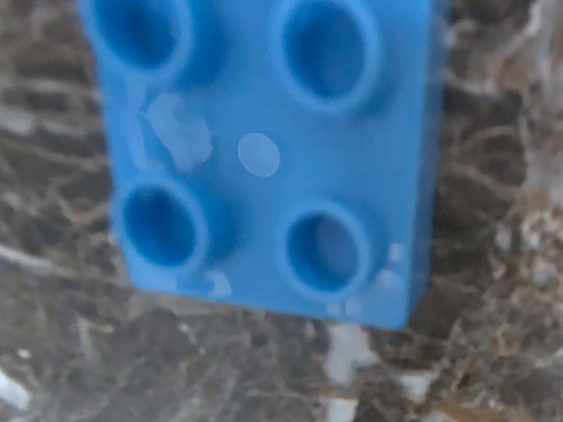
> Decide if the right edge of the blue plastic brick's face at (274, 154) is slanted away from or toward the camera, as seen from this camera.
Toward the camera
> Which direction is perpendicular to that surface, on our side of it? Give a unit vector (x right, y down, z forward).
(-0.35, 0.11, -0.93)
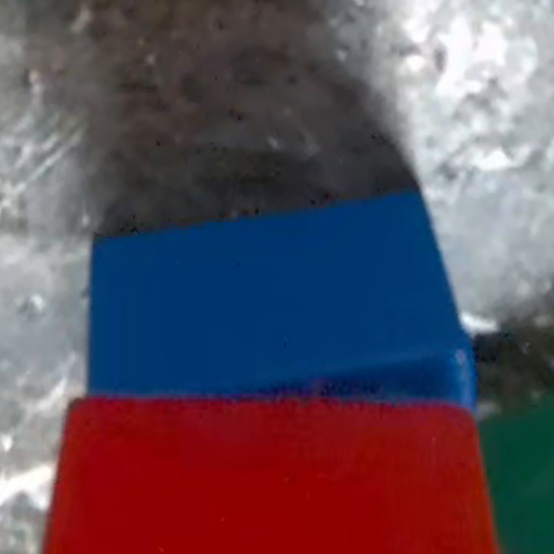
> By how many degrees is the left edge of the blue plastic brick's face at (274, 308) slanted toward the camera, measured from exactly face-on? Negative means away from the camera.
-7
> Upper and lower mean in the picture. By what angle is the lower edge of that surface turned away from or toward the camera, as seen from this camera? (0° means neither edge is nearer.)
Toward the camera by 40°
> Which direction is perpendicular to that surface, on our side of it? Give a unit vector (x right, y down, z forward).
(-0.09, -0.66, -0.75)
